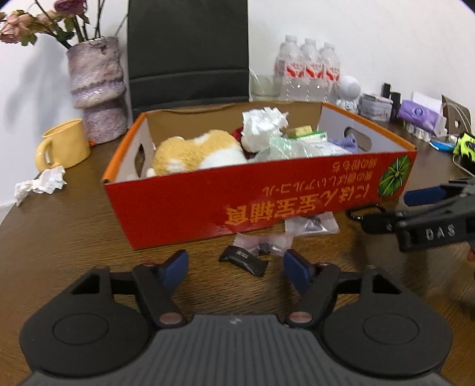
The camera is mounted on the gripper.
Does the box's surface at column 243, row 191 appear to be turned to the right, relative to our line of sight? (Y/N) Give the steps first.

Normal (right, down, forward): (0.25, 0.59, -0.77)
Result: Y

